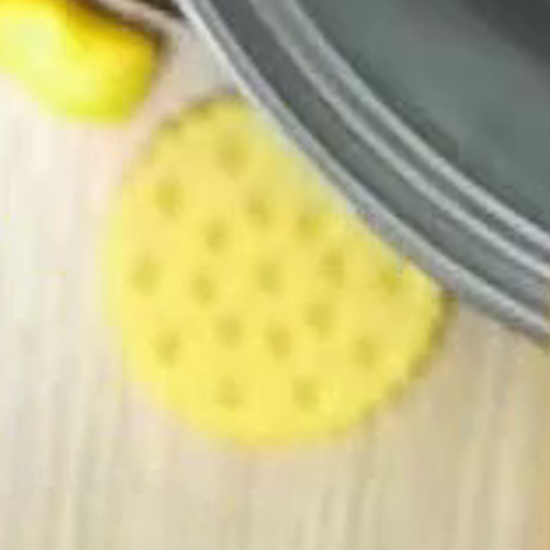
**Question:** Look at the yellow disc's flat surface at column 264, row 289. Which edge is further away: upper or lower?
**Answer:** lower

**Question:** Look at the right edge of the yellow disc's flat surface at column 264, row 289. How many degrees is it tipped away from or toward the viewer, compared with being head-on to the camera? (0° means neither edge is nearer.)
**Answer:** toward by 1 degree

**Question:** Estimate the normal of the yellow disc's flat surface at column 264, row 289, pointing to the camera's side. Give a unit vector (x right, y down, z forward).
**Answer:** [-0.01, 0.19, -0.98]

